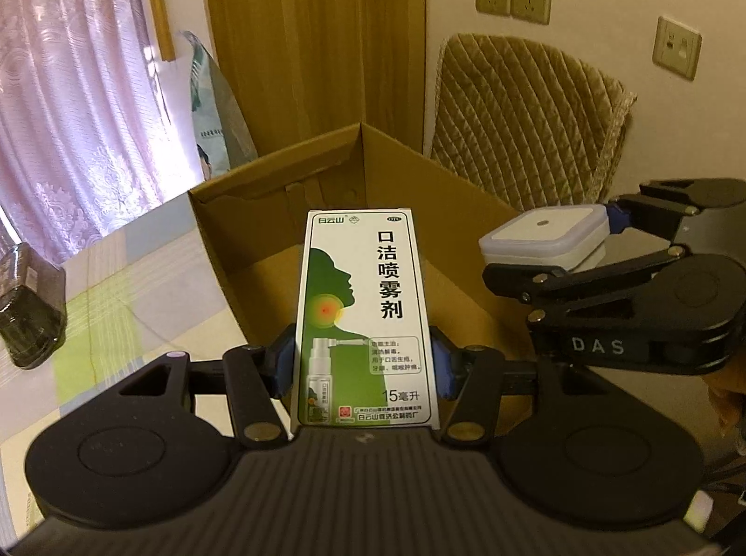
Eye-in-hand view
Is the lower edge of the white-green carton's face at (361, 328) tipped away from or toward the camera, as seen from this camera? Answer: Toward the camera
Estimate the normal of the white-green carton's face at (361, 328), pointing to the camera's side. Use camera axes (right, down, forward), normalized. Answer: [0.02, -0.57, -0.82]
